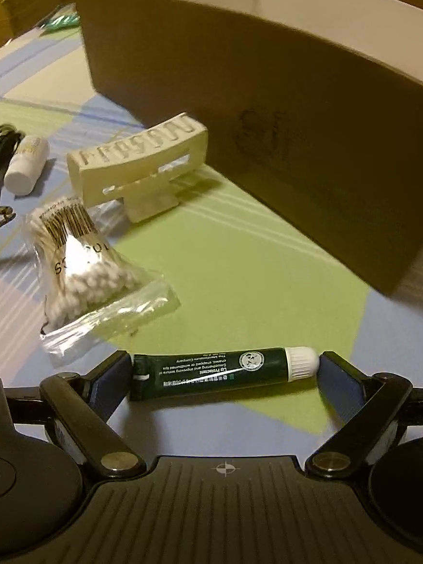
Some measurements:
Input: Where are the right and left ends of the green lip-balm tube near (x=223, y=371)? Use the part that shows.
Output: (x=318, y=358) and (x=127, y=380)
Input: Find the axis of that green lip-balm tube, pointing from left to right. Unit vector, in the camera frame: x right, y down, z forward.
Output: [0.99, -0.11, -0.02]
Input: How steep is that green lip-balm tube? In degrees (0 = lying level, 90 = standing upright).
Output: 3 deg
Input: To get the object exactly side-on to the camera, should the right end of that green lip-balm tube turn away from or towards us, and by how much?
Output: turn it away from us by 1 deg
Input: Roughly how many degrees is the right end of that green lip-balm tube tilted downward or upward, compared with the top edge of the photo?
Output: upward by 7 deg
